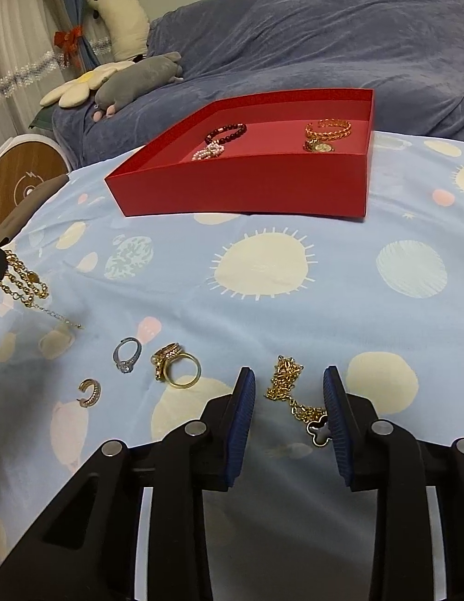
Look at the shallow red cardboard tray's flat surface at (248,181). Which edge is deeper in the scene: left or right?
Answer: the left edge
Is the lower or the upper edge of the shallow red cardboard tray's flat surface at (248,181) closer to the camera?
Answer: the upper edge
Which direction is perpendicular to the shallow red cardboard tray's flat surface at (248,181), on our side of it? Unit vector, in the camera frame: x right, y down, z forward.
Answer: (-0.36, 0.80, -0.48)
